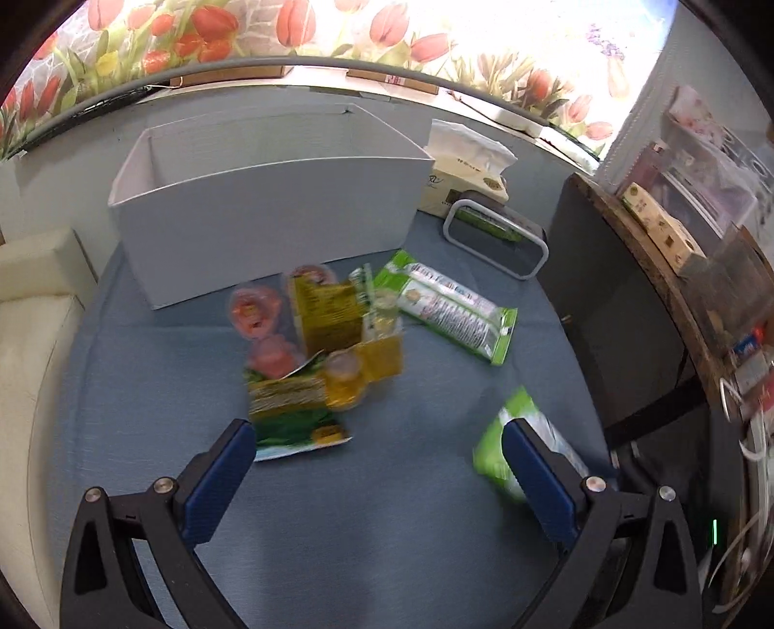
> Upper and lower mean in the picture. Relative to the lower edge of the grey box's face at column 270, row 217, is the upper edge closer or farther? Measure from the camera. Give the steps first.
Normal (right, down, forward): [0.48, 0.76, -0.44]
Result: Closer
